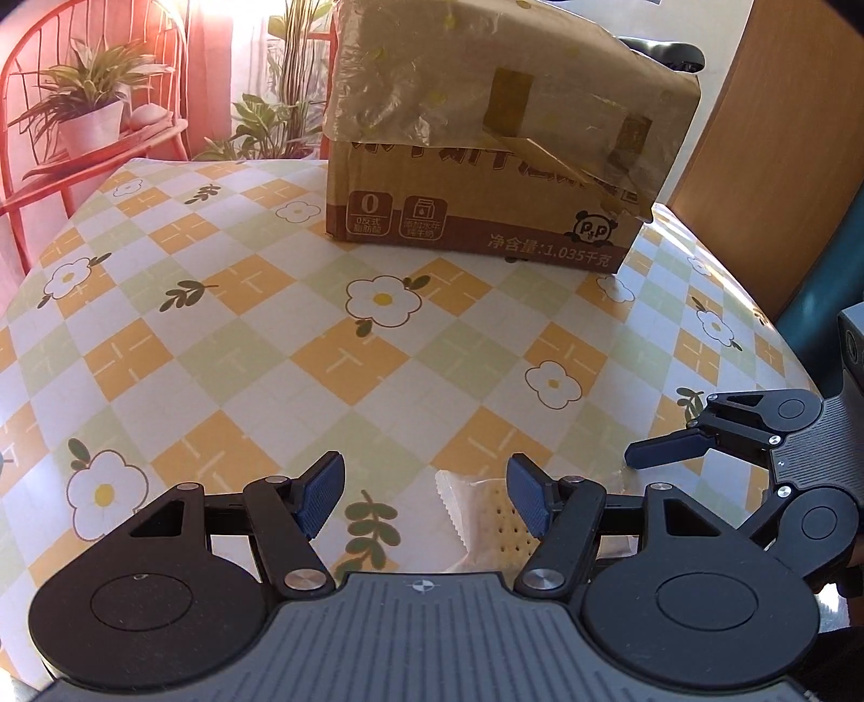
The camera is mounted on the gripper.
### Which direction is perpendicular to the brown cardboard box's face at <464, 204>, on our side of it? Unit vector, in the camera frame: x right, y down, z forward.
x=0.10, y=0.76, z=-0.64

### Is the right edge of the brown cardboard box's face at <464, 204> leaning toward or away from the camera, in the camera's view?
away from the camera

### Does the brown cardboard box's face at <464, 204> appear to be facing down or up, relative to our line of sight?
down

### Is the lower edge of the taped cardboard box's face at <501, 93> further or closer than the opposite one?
further

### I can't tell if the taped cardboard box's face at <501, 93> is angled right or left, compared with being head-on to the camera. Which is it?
right

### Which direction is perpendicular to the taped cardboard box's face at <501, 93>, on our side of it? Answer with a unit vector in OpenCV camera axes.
x=0.10, y=0.77, z=-0.63

